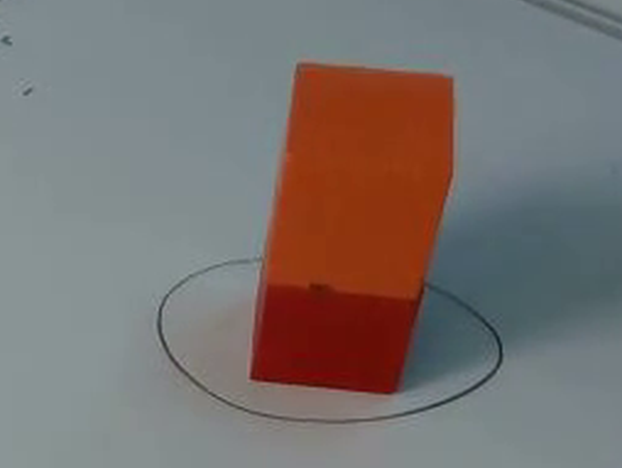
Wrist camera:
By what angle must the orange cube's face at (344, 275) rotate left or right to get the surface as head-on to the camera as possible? turn it right by 4°
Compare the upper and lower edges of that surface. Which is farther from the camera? lower
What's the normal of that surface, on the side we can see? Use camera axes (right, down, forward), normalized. [-0.06, 0.64, -0.77]
